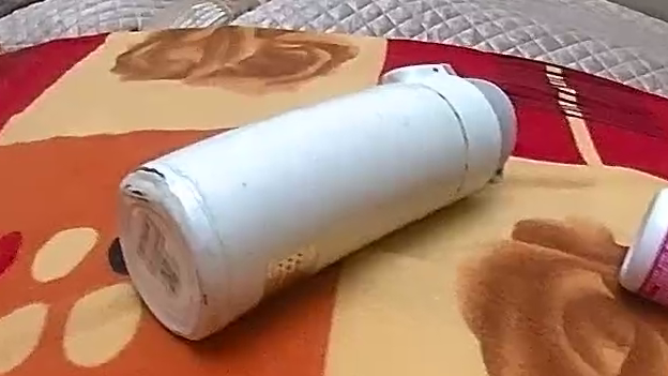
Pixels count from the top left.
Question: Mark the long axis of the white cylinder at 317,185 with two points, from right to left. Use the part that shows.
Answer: 512,106 and 135,289

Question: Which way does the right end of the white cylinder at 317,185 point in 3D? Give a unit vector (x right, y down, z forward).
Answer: [0.72, -0.34, 0.61]

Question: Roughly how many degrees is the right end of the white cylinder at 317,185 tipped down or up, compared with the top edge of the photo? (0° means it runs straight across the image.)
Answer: 26° up

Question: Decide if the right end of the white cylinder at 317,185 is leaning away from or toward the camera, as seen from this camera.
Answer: Away

